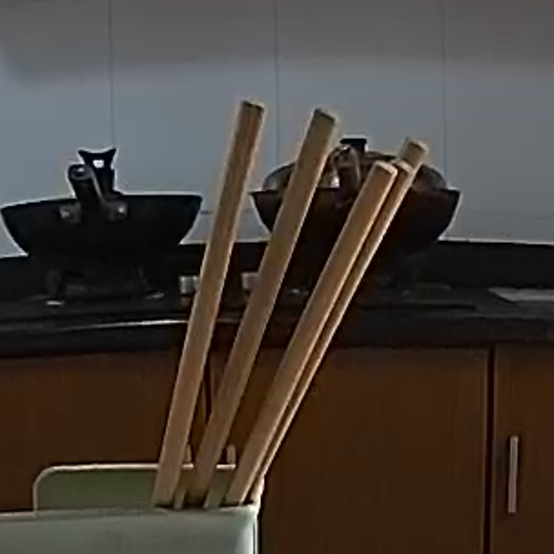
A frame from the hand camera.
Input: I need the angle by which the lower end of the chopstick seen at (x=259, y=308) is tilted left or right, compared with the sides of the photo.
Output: left by 19°
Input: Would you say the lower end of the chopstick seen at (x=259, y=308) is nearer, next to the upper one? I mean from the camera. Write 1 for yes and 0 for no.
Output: 0
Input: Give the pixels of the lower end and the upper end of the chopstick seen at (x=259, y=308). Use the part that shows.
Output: (x=193, y=506) and (x=329, y=112)
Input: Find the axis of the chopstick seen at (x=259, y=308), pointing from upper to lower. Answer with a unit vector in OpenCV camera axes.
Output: (-0.30, 0.89, 0.34)
